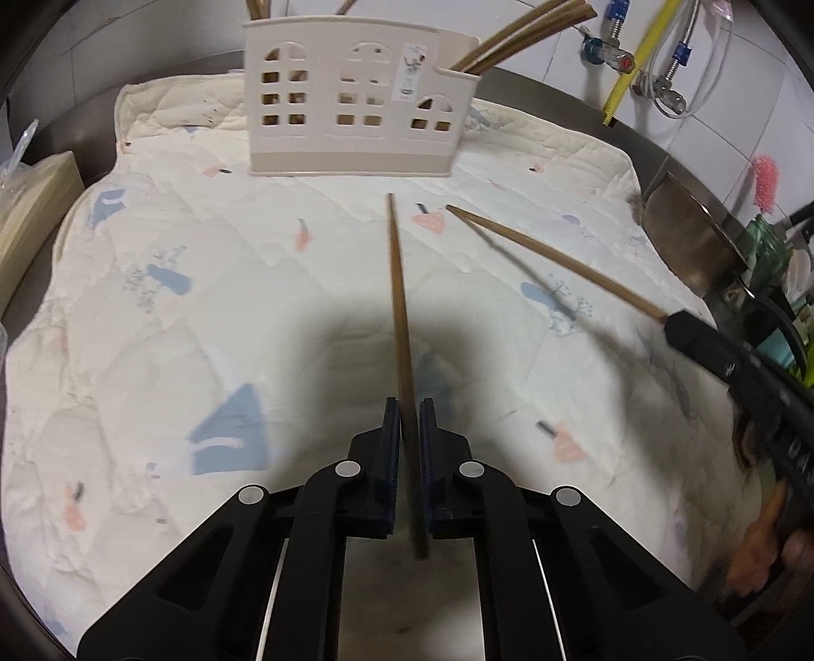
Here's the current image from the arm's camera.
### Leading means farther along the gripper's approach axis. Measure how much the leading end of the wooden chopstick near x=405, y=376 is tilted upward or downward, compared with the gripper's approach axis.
up by 40 deg

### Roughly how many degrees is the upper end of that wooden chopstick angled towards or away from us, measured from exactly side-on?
away by 38 deg

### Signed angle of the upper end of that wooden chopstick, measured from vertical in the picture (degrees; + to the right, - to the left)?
-5

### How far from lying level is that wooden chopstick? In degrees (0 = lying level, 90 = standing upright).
0 deg

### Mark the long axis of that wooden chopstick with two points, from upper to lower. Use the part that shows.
x=390, y=193 and x=421, y=558

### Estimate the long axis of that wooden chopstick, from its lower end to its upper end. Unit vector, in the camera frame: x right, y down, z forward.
x=-0.08, y=-0.83, z=0.56

